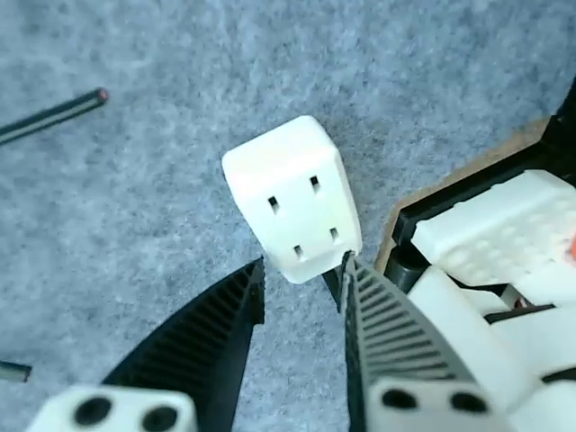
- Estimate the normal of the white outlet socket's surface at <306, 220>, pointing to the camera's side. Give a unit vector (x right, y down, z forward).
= [0.26, 0.58, -0.77]
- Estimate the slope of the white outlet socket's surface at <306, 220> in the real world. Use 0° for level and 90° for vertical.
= 4 degrees
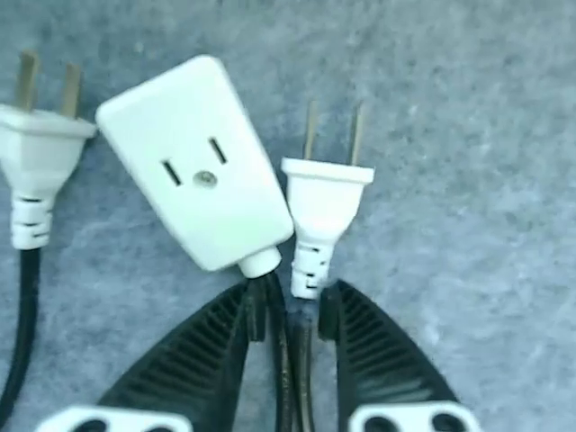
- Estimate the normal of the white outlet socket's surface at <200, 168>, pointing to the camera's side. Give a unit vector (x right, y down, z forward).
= [0.00, 0.29, -0.96]
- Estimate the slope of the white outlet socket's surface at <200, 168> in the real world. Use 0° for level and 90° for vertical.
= 12 degrees
